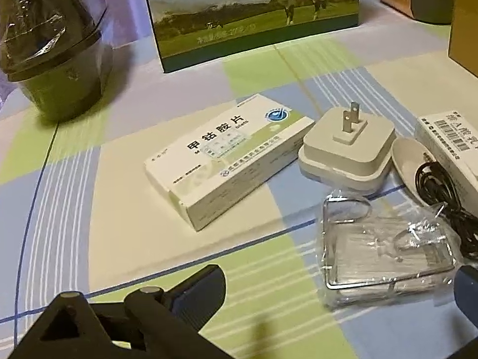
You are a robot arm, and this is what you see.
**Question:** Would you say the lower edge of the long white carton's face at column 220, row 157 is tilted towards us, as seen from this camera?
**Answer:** Yes.

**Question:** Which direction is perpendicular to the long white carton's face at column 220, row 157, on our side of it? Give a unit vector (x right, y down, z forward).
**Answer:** [-0.19, -0.71, -0.68]

